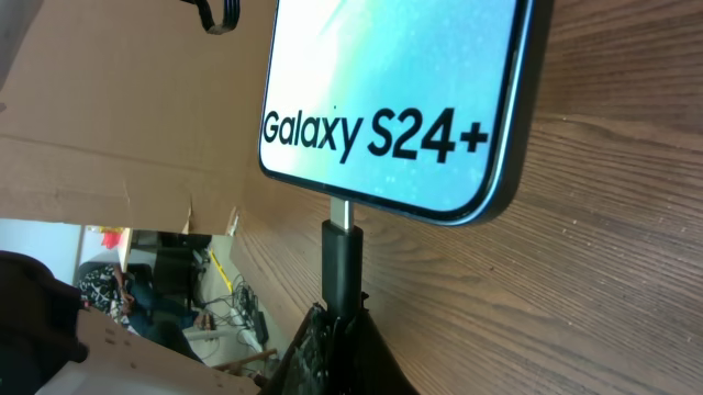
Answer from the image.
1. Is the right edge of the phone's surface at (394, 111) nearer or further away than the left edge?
Nearer.
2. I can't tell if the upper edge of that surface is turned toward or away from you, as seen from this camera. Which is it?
Away.
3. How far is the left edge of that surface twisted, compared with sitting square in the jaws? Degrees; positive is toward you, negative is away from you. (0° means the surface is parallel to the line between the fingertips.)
-46
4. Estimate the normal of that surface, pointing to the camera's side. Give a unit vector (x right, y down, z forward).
x=-0.72, y=-0.09, z=-0.69
